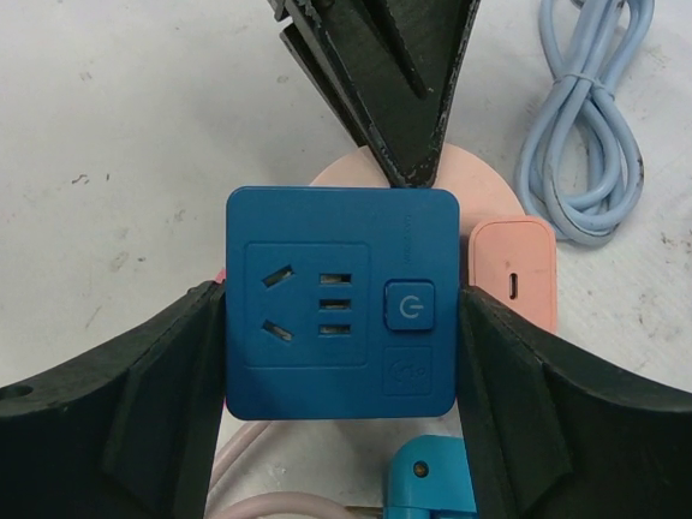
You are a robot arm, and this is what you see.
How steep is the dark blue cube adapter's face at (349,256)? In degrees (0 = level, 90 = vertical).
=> 27 degrees
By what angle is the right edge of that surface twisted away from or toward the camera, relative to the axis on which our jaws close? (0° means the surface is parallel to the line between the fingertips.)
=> Away from the camera by 4 degrees
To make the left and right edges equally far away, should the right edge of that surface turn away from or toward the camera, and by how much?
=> Turn it toward the camera by 5 degrees
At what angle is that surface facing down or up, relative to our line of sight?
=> Up by 1 degree
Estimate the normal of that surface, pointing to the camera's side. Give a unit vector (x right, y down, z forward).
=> (0.07, -0.01, -1.00)
